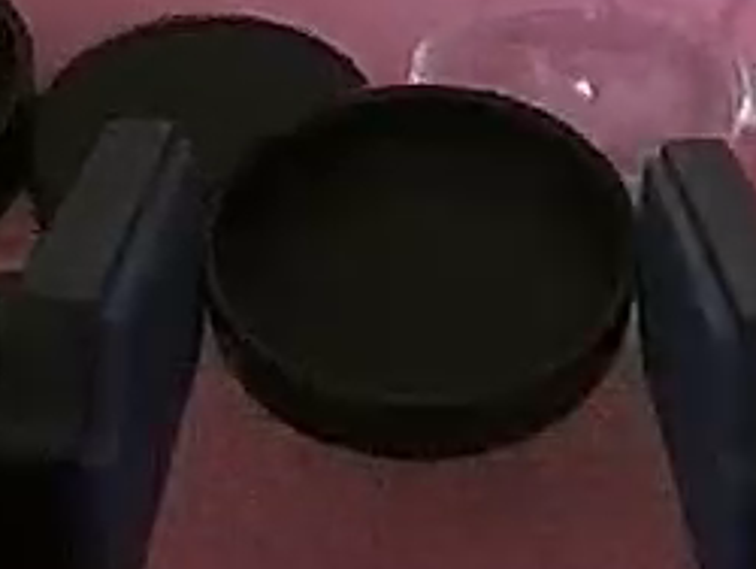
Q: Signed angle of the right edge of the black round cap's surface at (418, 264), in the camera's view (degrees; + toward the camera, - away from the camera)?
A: 3
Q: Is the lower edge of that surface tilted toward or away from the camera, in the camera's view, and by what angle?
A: 4 deg away from the camera
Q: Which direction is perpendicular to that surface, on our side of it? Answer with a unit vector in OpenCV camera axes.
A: (-0.08, 0.07, -0.99)
